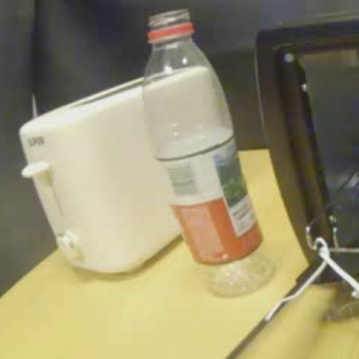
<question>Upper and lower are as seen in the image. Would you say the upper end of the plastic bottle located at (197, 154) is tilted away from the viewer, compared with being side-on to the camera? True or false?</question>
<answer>False.</answer>
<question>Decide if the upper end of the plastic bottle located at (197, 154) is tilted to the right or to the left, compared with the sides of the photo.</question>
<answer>To the left.</answer>
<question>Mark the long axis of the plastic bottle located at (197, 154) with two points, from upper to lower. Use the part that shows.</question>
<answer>(169, 10) and (249, 292)</answer>
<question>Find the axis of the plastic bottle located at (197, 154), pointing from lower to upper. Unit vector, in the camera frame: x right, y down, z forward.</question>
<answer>[-0.30, -0.92, -0.24]</answer>
